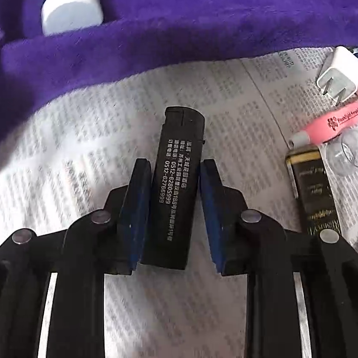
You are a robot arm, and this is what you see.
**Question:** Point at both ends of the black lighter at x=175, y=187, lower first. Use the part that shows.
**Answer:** x=163, y=267 and x=186, y=107

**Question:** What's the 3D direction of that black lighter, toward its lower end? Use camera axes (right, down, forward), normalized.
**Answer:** [-0.13, 0.96, -0.23]

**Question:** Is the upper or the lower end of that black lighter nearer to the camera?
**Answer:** lower

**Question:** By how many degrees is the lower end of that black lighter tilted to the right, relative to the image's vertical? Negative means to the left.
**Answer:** -8

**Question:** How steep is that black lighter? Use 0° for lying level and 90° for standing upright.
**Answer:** 2 degrees

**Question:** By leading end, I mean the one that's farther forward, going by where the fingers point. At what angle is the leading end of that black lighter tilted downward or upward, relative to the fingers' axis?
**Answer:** up by 44 degrees

